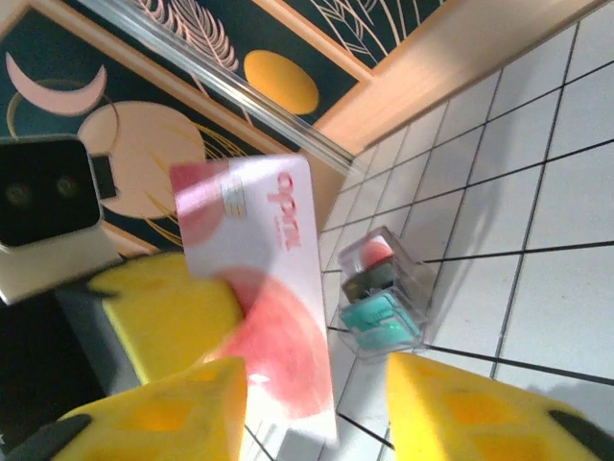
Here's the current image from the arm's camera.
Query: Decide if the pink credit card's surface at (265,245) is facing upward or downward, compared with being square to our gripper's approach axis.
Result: Up
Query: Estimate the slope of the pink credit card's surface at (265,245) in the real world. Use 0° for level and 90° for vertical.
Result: 58 degrees
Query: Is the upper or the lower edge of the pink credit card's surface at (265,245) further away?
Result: Lower
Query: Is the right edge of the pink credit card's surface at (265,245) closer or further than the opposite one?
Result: Closer
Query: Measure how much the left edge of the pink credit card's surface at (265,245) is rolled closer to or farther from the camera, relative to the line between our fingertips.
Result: Farther by 31 degrees
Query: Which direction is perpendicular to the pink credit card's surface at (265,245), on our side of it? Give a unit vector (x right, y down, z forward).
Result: (-0.52, 0.27, -0.81)
